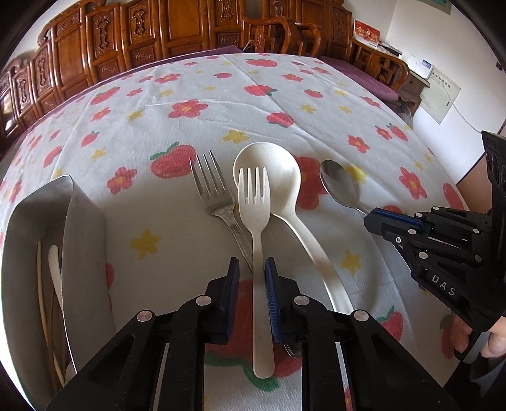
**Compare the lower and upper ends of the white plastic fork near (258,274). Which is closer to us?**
Lower.

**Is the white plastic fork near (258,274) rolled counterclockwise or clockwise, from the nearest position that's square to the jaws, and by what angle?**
CCW by 4 degrees.

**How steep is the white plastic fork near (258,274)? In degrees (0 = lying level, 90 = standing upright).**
1 degree.

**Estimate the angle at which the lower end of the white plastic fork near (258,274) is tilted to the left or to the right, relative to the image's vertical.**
Right by 4 degrees.

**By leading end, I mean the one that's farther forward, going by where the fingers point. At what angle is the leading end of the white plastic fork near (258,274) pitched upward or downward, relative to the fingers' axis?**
Up by 47 degrees.

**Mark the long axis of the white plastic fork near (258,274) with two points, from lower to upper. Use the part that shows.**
(264,378) and (251,167)

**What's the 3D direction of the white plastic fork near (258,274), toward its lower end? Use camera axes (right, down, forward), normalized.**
[0.05, 0.86, -0.51]

